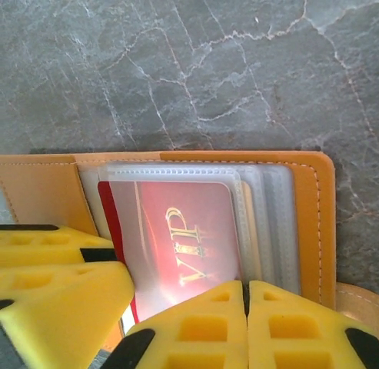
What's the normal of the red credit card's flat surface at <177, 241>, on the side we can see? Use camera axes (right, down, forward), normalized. [-0.54, 0.31, -0.78]
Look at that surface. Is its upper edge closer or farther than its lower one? Closer
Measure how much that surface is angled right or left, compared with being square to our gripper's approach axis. 22 degrees left
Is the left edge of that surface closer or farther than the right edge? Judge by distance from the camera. Farther
